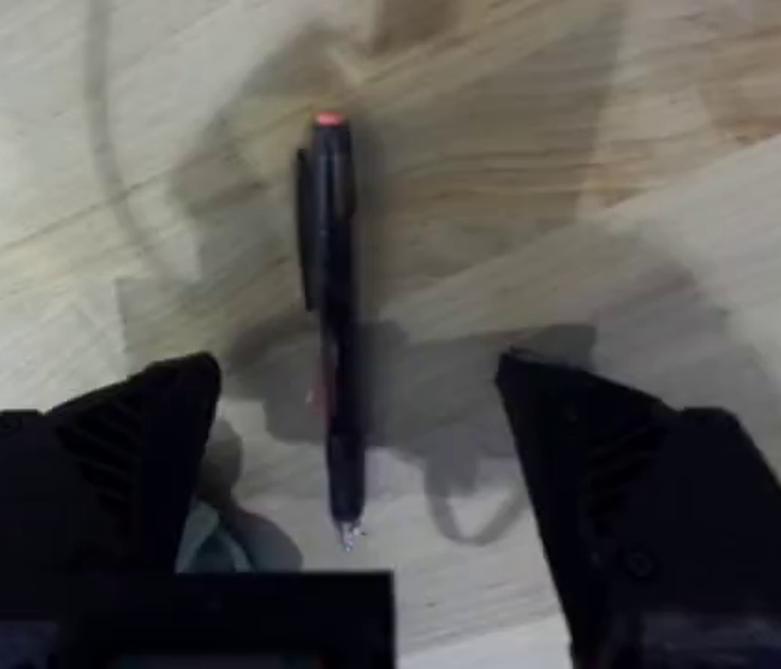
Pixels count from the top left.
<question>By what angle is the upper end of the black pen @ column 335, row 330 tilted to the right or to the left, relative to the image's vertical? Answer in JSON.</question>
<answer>{"direction": "left", "degrees": 4}</answer>
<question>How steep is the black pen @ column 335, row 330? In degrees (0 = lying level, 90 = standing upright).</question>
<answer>1°</answer>
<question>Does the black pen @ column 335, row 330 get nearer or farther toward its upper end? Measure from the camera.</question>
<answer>nearer</answer>
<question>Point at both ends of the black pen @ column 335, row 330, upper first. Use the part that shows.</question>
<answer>column 318, row 112 and column 352, row 548</answer>
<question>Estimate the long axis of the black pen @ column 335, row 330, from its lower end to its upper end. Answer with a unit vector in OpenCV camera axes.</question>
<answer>(-0.03, -0.89, -0.45)</answer>
